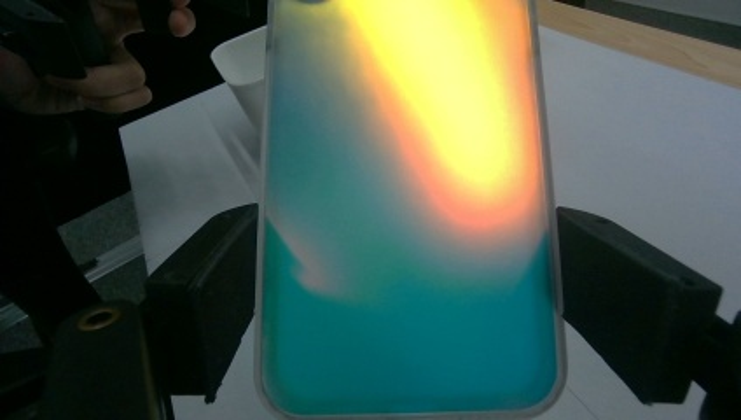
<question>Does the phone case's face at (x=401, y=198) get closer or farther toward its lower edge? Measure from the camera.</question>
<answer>closer</answer>
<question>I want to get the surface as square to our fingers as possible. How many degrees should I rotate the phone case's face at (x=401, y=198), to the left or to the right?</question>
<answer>0 deg</answer>
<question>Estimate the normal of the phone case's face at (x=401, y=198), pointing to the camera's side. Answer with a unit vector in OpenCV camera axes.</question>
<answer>x=0.01, y=-0.16, z=-0.99</answer>
